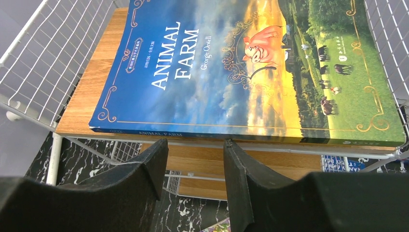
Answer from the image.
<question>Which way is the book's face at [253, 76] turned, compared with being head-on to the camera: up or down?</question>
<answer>up</answer>
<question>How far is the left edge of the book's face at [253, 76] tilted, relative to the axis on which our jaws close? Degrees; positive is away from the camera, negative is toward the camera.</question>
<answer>11</answer>
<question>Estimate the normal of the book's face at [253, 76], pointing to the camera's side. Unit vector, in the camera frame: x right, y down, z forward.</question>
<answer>[-0.18, -0.44, -0.88]</answer>
